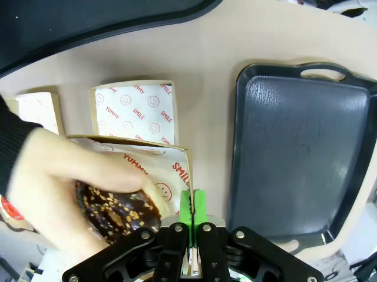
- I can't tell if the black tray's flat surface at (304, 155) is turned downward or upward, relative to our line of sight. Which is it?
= down
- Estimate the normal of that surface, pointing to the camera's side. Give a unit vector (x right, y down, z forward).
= x=-0.05, y=0.40, z=-0.92
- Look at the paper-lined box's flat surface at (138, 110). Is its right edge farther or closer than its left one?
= closer
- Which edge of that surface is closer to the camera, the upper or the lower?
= upper
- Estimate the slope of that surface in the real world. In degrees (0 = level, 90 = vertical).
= 2°
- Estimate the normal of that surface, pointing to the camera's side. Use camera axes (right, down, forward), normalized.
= x=-0.07, y=0.38, z=-0.92
